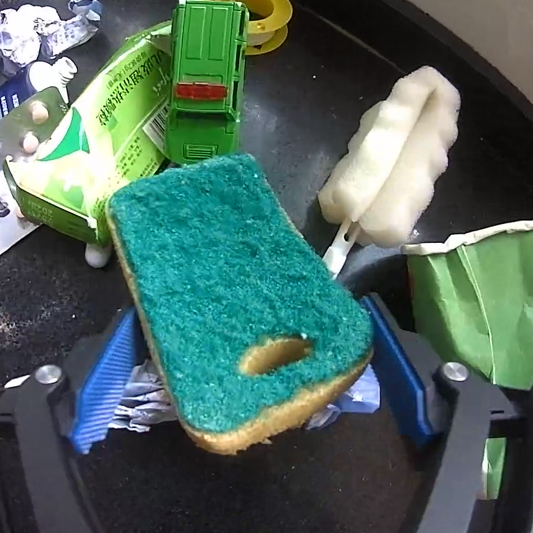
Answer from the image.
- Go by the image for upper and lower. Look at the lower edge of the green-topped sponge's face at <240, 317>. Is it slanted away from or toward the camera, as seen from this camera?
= toward the camera
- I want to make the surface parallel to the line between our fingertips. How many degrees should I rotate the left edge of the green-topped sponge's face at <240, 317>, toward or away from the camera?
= turn it away from the camera by 1°
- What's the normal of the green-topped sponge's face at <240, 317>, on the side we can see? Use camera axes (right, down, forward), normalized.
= [0.05, -0.51, -0.86]
